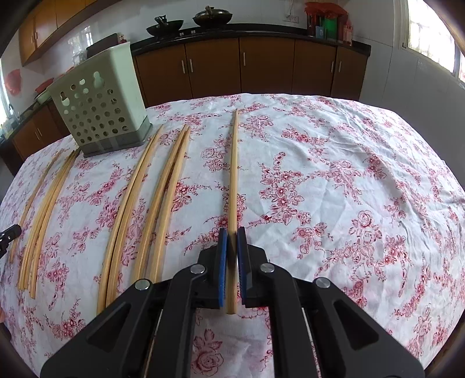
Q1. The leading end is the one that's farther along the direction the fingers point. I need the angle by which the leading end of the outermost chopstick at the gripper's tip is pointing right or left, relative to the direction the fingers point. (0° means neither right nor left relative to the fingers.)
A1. 1° right.

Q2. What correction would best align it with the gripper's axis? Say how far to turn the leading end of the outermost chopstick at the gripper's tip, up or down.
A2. Turn it 34° down.

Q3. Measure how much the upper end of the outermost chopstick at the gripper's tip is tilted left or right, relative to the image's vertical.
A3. 1° right.

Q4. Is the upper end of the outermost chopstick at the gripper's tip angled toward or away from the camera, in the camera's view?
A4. Away.

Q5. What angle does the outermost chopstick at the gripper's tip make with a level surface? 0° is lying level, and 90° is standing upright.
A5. 1°.

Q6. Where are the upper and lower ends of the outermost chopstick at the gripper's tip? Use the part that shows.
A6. (235, 109) and (230, 314)

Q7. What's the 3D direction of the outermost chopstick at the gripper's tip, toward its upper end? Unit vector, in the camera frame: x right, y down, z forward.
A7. (0.02, -0.75, 0.66)

